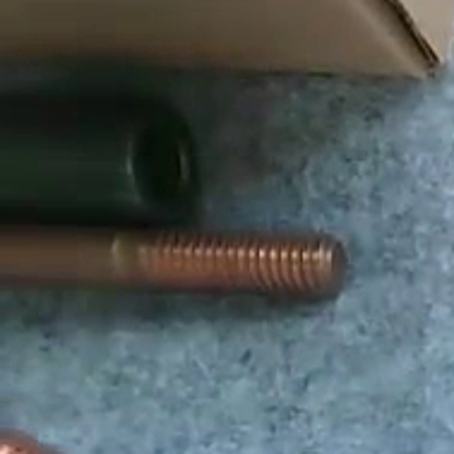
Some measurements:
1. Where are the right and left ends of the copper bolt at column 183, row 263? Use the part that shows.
column 347, row 274 and column 0, row 252
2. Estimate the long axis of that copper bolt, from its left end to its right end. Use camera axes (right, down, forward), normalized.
[0.93, 0.03, -0.35]
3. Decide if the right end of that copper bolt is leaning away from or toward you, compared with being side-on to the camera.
Toward
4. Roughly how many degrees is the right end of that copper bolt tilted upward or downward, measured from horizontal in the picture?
4° down
